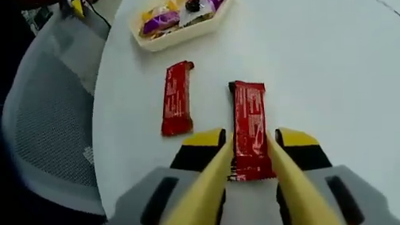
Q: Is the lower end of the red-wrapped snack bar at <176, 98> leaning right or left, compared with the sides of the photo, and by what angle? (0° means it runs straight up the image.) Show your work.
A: Ends: lower <178, 136>; upper <177, 59>
Result: 1 deg right
